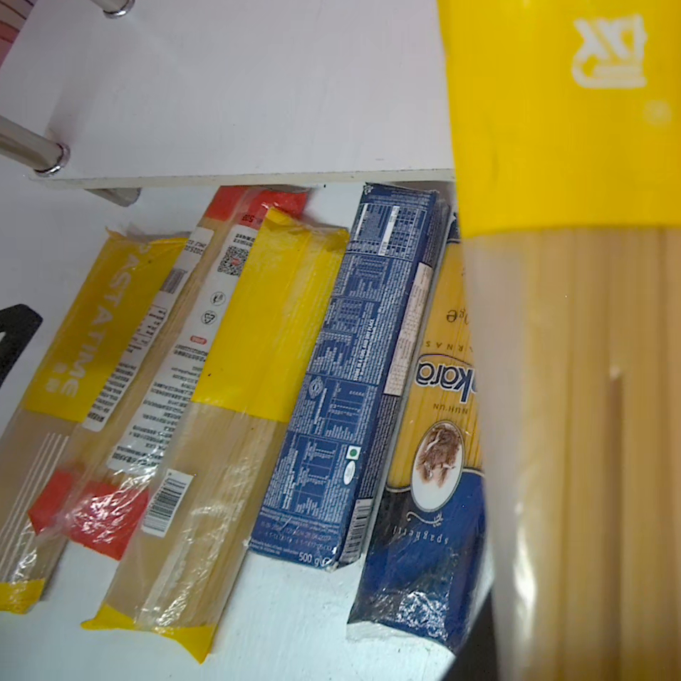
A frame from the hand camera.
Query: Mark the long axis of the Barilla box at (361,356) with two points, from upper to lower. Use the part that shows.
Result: (411,185) and (299,567)
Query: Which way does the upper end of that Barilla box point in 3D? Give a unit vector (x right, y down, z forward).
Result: [0.25, -0.97, 0.05]
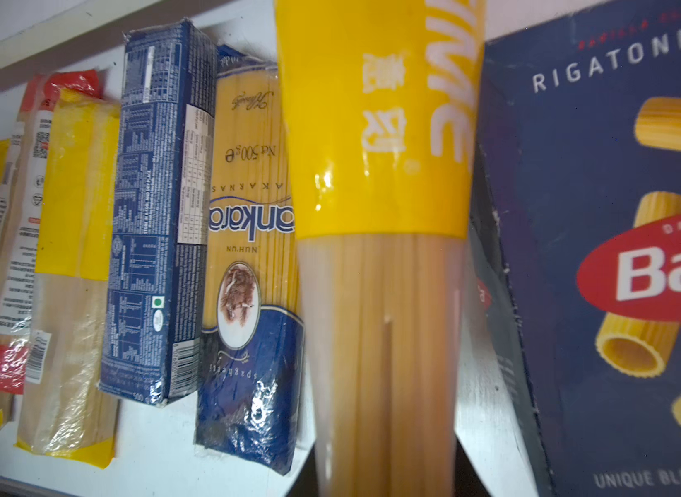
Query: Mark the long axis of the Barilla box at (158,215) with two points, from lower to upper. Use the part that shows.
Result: (147,408) and (171,13)
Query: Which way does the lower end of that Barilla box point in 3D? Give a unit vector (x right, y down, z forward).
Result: [-0.04, 1.00, -0.02]
